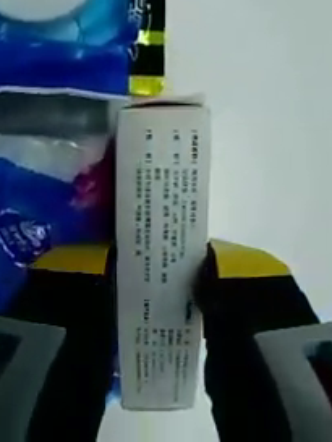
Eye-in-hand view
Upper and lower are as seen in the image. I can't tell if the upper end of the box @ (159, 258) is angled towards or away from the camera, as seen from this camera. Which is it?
Towards

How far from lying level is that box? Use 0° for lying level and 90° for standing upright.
6°

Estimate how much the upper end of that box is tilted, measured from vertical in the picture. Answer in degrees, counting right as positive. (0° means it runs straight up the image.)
0

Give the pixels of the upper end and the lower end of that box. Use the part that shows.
(159, 102) and (159, 410)

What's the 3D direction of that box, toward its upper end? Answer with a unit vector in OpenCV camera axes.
(0.00, -0.98, -0.17)

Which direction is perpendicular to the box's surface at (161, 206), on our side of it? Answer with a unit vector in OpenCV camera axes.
(0.04, 0.15, -0.99)

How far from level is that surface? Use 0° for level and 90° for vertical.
9°

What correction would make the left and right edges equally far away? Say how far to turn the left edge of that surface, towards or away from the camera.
Turn it 1° away from the camera

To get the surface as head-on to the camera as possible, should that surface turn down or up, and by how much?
Turn it 6° up

